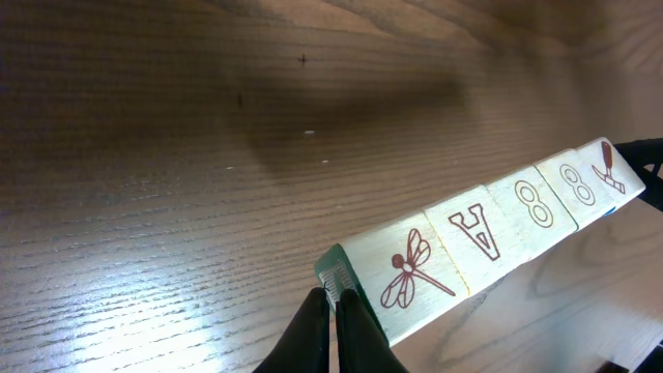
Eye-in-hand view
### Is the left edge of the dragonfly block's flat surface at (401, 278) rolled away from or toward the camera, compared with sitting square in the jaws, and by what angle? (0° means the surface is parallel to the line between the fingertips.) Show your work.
Normal (right, down, forward): [0.34, -0.43, -0.84]
Line between the fingertips: [1.00, 0.01, -0.01]
Result: Toward by 20°.

